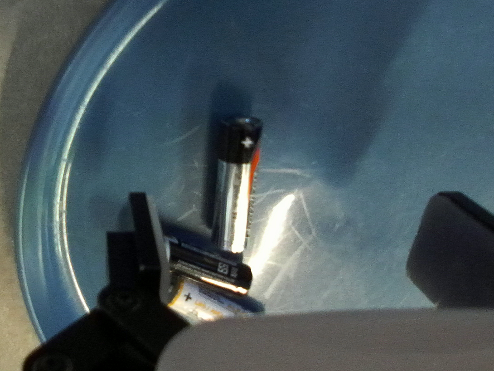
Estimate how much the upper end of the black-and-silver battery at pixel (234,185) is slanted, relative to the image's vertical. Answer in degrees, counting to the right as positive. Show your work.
Ends: upper (239,117); lower (230,252)
Result: 4

